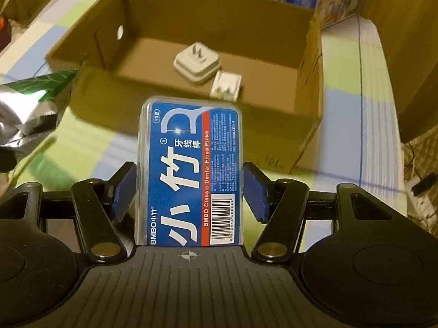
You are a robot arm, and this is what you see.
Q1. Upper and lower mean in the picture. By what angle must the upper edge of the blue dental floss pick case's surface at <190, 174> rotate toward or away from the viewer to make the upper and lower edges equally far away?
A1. turn it 5 degrees toward the viewer

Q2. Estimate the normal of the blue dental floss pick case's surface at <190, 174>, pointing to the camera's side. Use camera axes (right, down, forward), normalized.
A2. (0.23, -0.13, -0.96)

